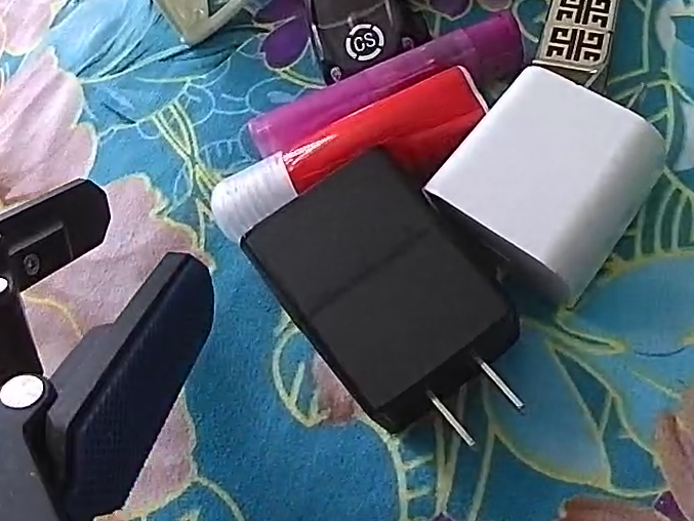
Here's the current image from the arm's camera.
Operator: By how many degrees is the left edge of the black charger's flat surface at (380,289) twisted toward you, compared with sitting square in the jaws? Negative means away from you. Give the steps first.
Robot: Normal (right, down, forward): (-0.22, -0.36, -0.91)
Line between the fingertips: (0.99, 0.03, -0.16)
Result: -4
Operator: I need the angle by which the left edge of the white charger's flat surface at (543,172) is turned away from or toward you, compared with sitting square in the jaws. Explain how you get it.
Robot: Normal (right, down, forward): (-0.34, -0.35, -0.87)
Line between the fingertips: (0.99, 0.03, -0.16)
Result: 11° away
